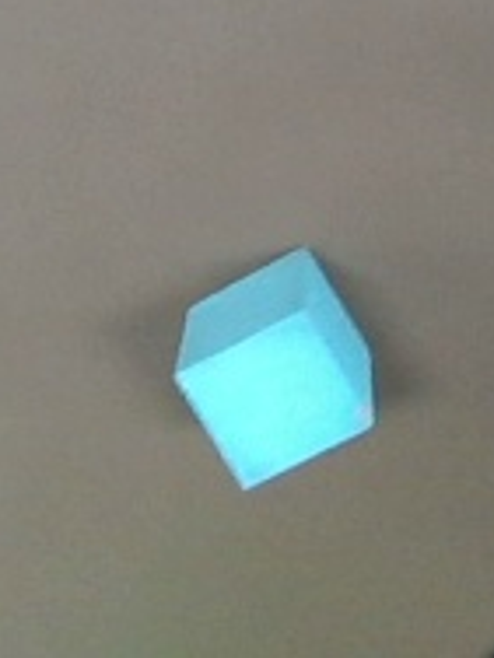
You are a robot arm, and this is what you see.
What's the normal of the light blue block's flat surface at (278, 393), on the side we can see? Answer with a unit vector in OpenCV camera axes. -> x=-0.05, y=0.46, z=-0.89
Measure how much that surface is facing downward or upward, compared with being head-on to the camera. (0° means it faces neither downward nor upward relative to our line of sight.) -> 30 deg down
